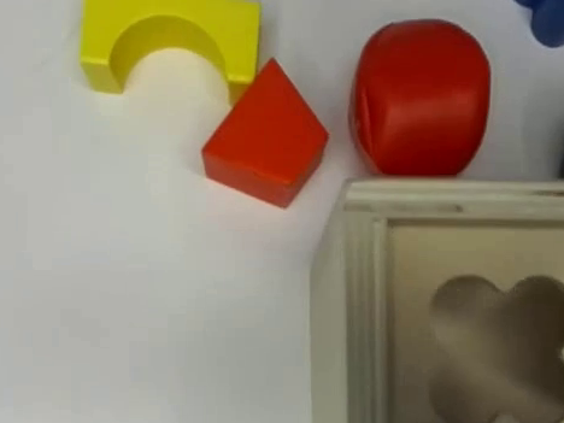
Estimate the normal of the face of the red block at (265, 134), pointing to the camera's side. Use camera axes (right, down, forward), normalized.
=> [0.03, -0.18, -0.98]
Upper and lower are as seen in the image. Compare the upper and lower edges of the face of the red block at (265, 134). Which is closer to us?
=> lower
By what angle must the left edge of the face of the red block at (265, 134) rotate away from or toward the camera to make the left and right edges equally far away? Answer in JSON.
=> {"turn": "away", "degrees": 1}
